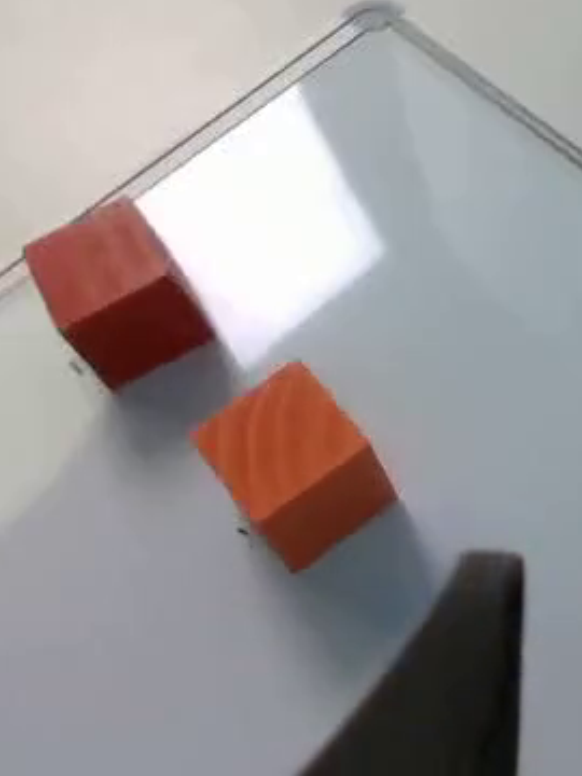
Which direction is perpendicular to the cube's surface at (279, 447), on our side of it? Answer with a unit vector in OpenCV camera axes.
(-0.27, -0.50, -0.82)
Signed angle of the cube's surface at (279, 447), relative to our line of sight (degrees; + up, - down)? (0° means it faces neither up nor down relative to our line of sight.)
29
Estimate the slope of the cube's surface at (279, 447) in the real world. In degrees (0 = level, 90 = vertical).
0 degrees
